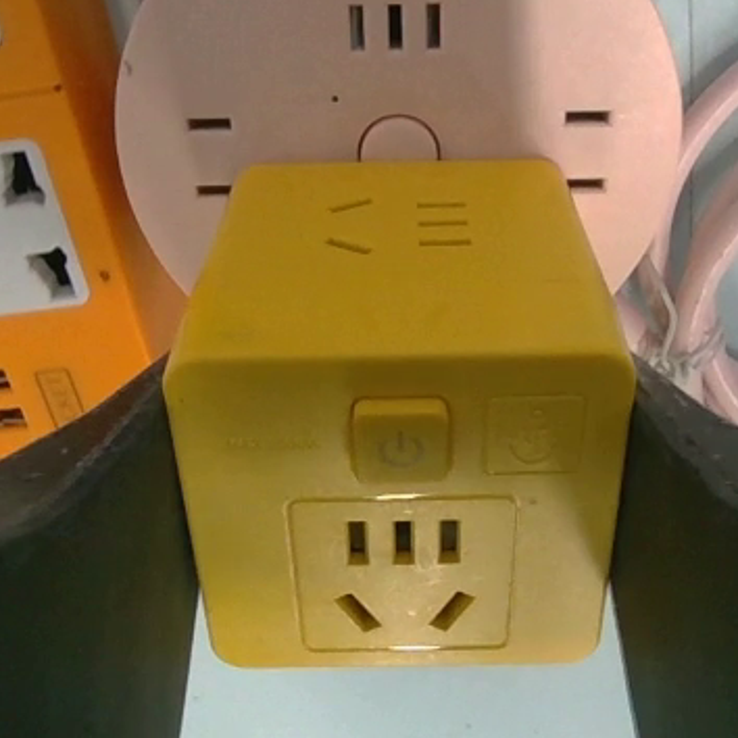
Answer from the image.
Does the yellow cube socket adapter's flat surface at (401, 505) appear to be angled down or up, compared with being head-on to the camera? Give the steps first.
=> Normal (right, down, forward): [-0.04, 0.50, -0.87]
Result: Down
